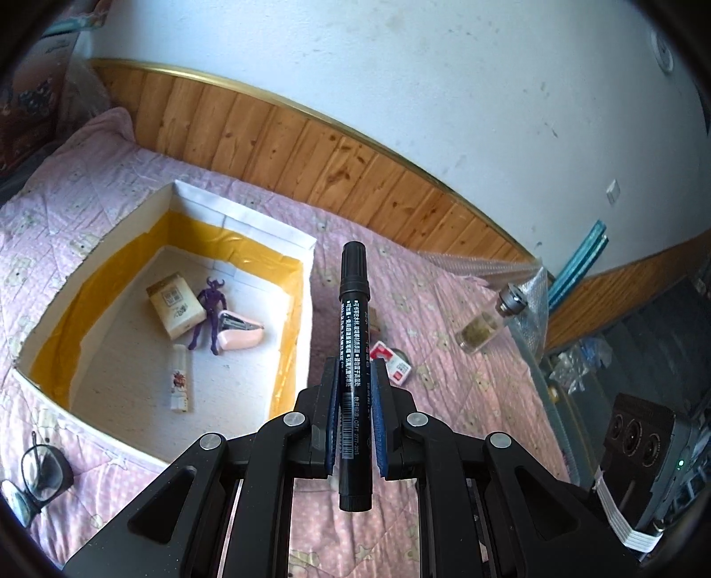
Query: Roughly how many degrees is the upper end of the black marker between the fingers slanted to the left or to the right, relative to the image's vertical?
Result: 0°
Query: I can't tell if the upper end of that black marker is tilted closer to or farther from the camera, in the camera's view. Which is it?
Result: Farther
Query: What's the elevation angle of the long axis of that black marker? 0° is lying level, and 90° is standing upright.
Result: 16°
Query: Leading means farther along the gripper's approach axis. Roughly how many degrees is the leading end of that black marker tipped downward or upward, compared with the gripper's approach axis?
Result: Up by 45°
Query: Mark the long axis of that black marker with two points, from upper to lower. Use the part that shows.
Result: (354, 241) and (355, 511)
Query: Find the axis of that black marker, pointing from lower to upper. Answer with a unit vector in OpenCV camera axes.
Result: x=-0.01, y=-0.86, z=0.52
